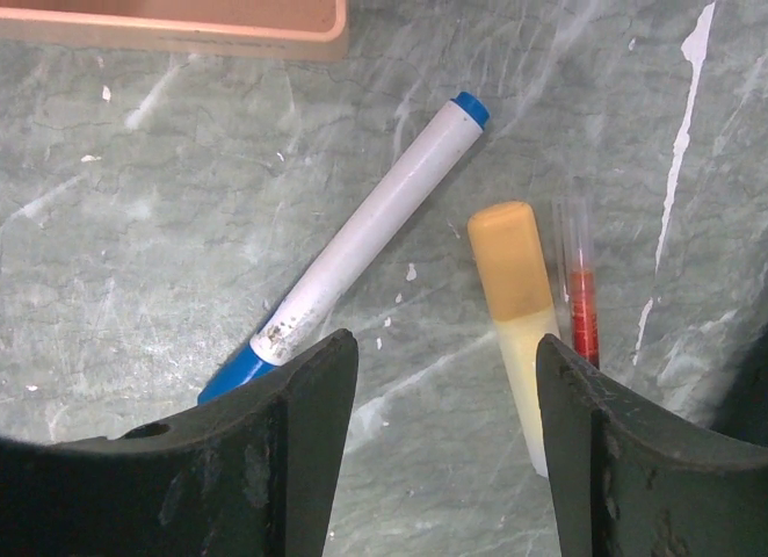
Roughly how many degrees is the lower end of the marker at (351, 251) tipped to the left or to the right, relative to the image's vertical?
To the left by 40 degrees
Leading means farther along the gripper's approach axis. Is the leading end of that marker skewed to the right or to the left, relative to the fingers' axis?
To the right
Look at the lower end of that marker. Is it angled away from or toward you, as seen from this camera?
Away from me
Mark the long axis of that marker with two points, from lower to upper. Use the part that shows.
(215, 414) and (478, 100)
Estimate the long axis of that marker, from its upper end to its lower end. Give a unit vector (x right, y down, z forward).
[-0.63, 0.75, 0.17]
